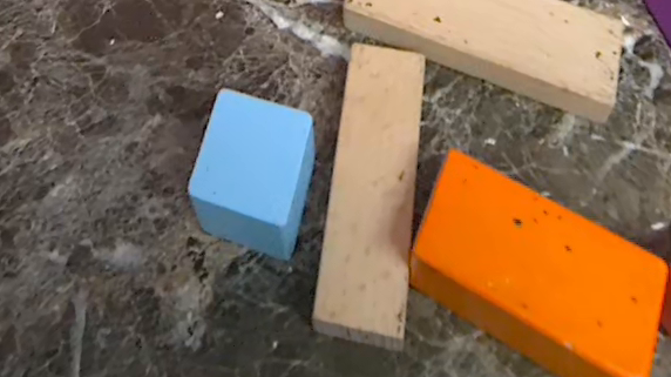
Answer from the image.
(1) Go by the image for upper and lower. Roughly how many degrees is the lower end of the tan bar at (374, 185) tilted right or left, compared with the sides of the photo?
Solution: 5° left
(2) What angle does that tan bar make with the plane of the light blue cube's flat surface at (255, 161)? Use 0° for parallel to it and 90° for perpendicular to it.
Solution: 2°
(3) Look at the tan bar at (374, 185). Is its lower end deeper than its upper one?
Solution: no
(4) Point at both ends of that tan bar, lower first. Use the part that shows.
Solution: (361, 344) and (385, 47)
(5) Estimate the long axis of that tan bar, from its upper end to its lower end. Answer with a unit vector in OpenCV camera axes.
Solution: (-0.14, 0.94, -0.32)
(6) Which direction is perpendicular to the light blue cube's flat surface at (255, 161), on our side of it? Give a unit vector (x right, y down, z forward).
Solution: (-0.01, -0.30, -0.96)
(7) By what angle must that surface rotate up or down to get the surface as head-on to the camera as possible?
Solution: turn it 19° down
